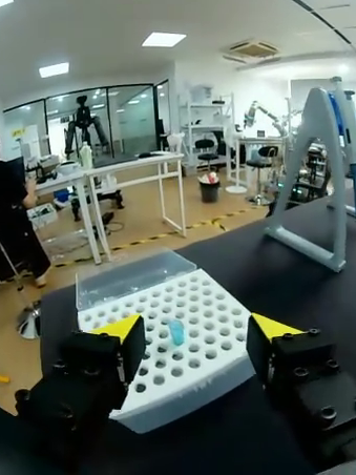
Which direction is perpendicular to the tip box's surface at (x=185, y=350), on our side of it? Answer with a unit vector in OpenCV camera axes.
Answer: (-0.07, -0.89, -0.46)
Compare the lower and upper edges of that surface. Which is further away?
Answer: Upper
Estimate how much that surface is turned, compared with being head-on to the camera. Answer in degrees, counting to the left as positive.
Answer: 4
